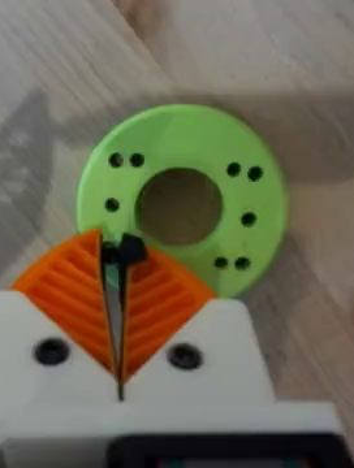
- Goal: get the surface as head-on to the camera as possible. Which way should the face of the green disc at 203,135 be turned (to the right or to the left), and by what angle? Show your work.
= Normal (right, down, forward): (0.08, 0.24, -0.97)
Result: Turn it 8 deg to the left
